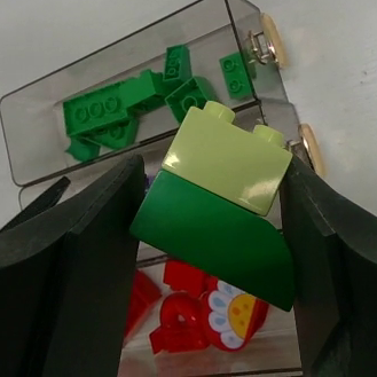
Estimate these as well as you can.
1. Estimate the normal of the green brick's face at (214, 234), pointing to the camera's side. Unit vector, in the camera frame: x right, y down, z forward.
[-0.07, -0.12, -0.99]
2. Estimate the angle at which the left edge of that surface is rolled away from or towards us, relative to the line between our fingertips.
2° towards
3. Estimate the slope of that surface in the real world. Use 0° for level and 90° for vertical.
29°
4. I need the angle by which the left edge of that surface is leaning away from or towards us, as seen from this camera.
1° away
